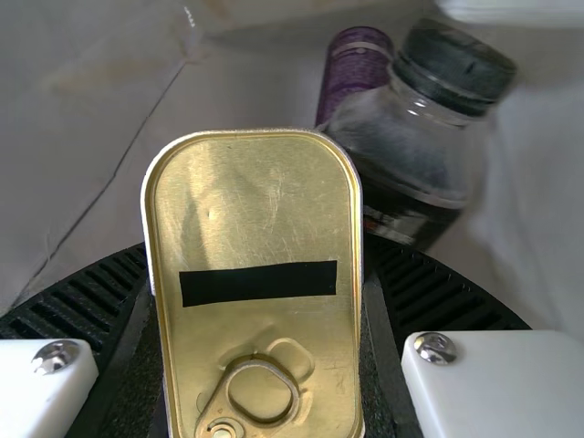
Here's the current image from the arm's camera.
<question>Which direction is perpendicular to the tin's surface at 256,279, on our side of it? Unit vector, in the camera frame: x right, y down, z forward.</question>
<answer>(0.09, 0.07, -0.99)</answer>
